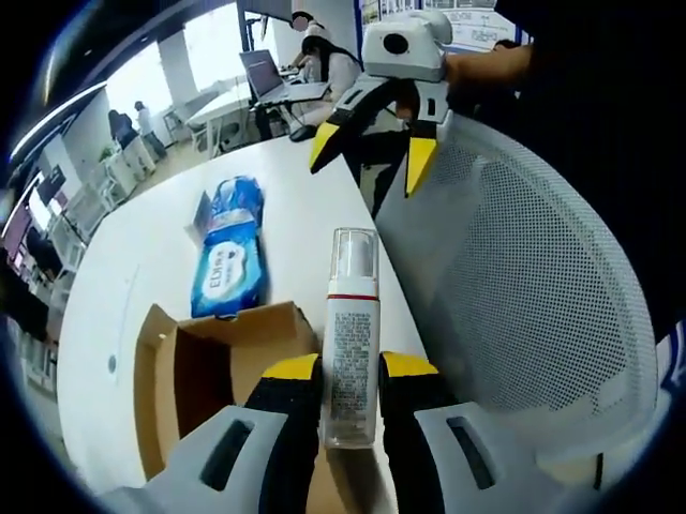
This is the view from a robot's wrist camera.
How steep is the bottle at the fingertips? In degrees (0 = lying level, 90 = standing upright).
8°.

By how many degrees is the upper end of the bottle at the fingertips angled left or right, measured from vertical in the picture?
Right by 3°.

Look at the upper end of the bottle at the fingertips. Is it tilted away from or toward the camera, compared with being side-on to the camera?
Away from the camera.

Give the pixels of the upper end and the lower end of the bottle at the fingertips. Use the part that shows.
(356, 228) and (346, 449)

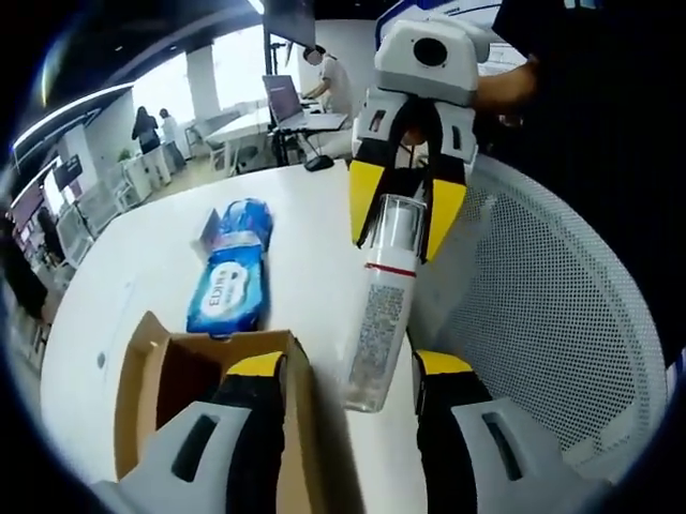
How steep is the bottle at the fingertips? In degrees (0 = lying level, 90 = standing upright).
38°.

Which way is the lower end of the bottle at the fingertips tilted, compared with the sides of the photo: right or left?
Left.

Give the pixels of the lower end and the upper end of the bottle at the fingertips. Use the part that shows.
(360, 411) and (402, 196)

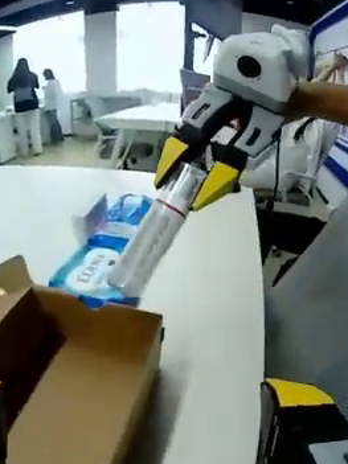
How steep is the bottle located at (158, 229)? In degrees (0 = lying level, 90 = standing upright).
47°.

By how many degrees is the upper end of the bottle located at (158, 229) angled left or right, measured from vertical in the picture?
Right by 31°.

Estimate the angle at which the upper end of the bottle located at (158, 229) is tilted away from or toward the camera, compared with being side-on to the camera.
Away from the camera by 4°.

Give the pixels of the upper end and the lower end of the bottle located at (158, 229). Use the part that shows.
(196, 166) and (120, 292)

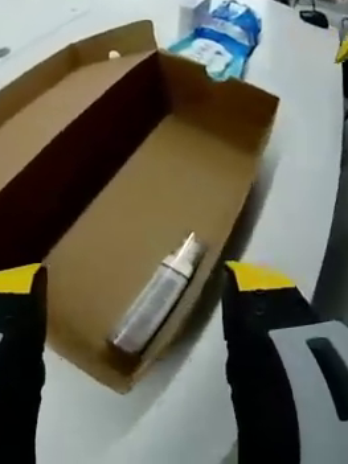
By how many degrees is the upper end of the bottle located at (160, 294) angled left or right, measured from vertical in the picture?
Right by 35°.

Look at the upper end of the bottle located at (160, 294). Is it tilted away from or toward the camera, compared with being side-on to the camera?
Away from the camera.

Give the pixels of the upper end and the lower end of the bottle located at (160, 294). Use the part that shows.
(198, 236) and (119, 349)

